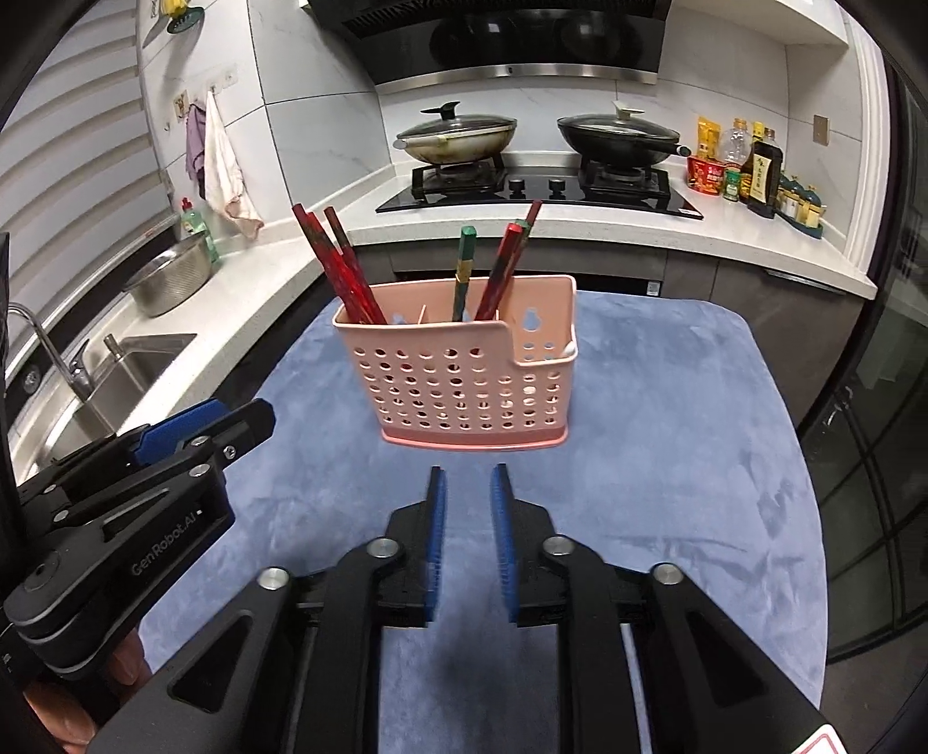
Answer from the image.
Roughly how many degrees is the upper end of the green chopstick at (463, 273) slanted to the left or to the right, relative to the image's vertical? right by 8°
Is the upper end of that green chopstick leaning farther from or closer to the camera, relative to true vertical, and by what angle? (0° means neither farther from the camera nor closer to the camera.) closer by 22°
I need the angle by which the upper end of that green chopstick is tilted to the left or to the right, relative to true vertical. right by 12°
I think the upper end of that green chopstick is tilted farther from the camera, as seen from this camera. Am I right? no
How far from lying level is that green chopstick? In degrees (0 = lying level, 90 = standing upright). 66°
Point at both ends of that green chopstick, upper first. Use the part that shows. (470, 225) and (456, 322)
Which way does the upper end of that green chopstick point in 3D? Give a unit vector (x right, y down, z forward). (0.09, -0.43, -0.90)
